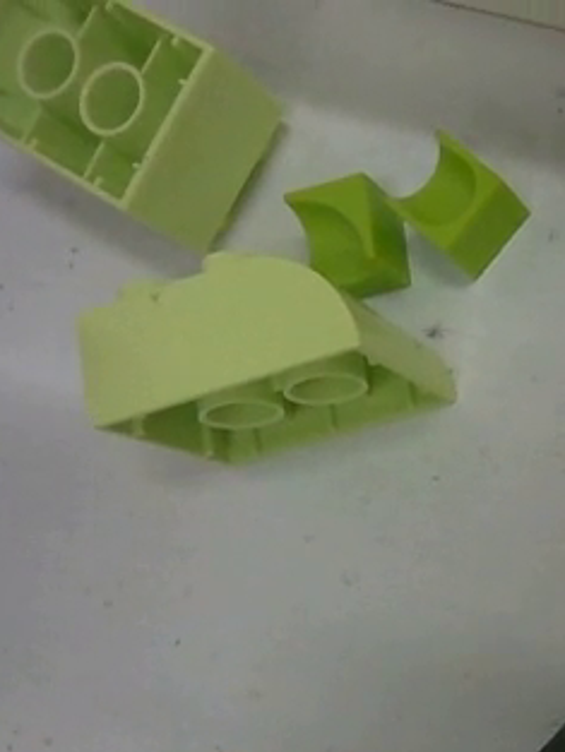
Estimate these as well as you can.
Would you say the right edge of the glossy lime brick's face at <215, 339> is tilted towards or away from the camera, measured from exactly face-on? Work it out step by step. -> Normal (right, down, forward): (-0.57, -0.24, -0.78)
Result: Towards.
